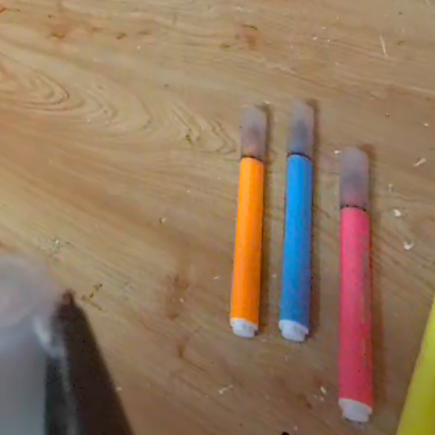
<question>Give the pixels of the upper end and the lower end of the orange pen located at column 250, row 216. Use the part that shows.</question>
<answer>column 255, row 104 and column 244, row 337</answer>
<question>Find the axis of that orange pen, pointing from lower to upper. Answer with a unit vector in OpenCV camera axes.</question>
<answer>x=0.12, y=-0.90, z=0.43</answer>
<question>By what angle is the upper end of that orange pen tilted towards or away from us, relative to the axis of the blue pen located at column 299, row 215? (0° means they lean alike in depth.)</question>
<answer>Away by 1°.</answer>
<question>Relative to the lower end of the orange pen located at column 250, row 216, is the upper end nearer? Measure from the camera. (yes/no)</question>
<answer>No.</answer>
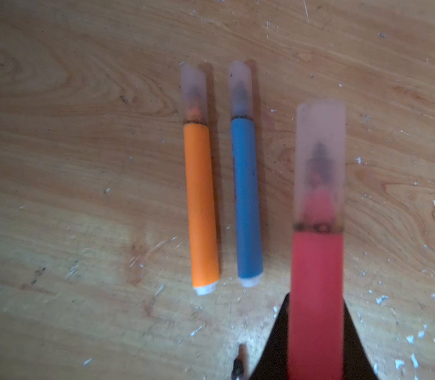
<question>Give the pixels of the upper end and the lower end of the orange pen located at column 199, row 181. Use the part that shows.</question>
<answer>column 193, row 64 and column 206, row 294</answer>
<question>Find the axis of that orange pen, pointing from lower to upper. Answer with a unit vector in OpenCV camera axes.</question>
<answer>x=-0.07, y=-1.00, z=0.07</answer>
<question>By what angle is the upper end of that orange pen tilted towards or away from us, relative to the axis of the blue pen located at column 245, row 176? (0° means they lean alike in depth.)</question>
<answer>Away by 1°.</answer>
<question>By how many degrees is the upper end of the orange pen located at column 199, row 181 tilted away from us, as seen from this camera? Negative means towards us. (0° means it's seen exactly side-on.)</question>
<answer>8</answer>
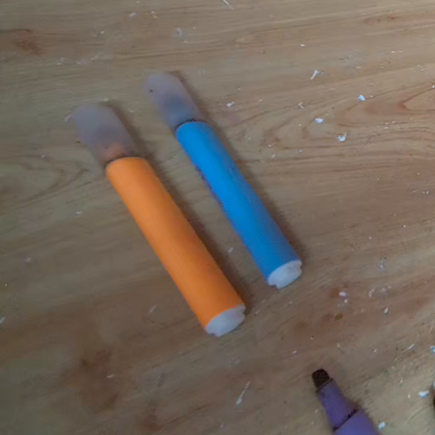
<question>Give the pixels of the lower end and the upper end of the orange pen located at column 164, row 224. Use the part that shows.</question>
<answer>column 232, row 330 and column 87, row 105</answer>
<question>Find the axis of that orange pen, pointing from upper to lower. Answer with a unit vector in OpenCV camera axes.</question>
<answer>x=0.44, y=0.74, z=-0.51</answer>
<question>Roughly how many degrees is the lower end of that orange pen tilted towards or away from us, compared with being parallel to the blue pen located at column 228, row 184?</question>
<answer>Towards by 3°.</answer>
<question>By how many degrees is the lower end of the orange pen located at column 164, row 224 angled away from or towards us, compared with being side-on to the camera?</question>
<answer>Towards by 34°.</answer>
